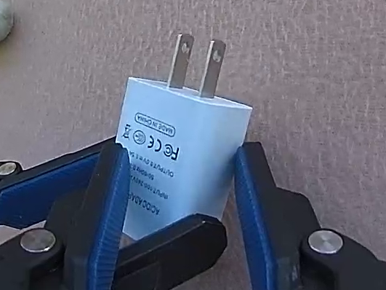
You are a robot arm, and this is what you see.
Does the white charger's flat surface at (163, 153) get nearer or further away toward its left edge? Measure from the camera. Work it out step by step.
Normal (right, down, forward): x=-0.61, y=0.10, z=-0.79
Result: further away
